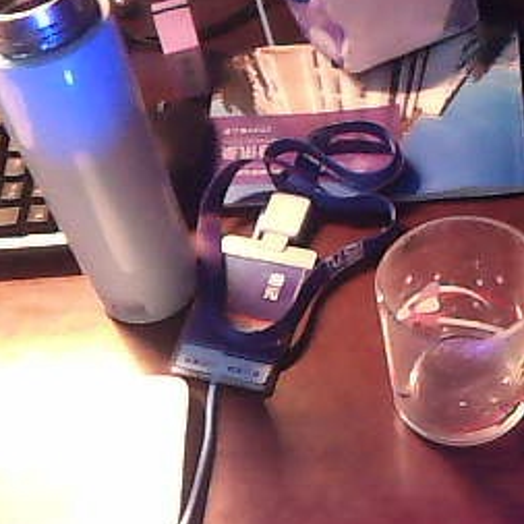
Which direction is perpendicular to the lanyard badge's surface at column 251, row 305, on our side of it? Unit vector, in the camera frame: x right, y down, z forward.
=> [-0.16, -0.66, -0.73]
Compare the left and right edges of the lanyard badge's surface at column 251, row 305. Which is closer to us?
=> The right edge
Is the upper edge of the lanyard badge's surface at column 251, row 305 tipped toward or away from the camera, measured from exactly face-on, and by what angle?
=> 40° away from the camera
